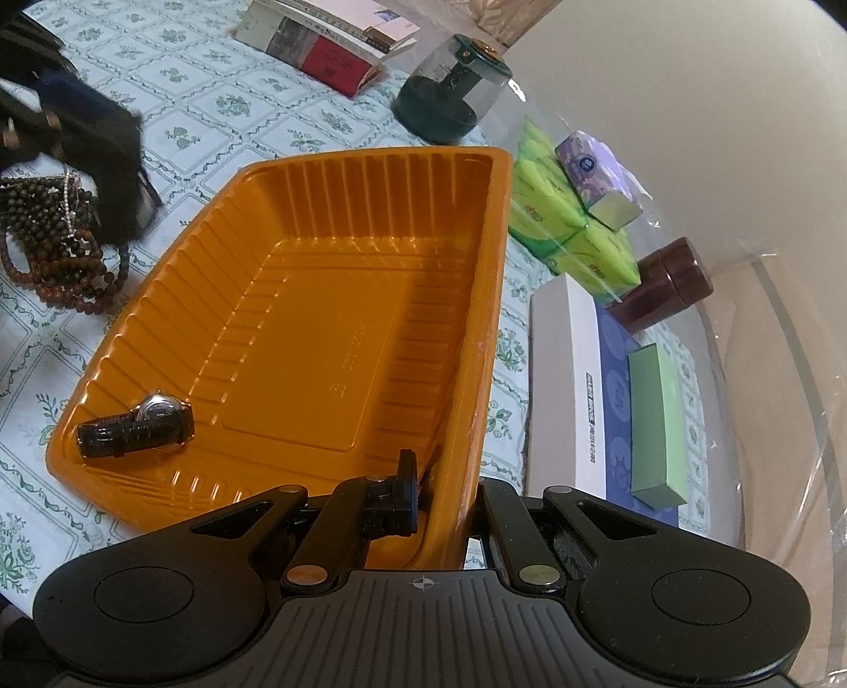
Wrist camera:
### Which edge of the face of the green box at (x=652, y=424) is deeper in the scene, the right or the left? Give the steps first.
Normal (right, down, forward): (-0.71, -0.56, -0.43)
Result: the left edge

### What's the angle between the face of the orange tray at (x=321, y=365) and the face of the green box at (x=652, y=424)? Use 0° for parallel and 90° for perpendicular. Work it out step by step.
Normal (right, down, forward): (-0.08, -0.59, -0.81)
Other normal: (-0.71, -0.56, -0.43)
Result: 43°

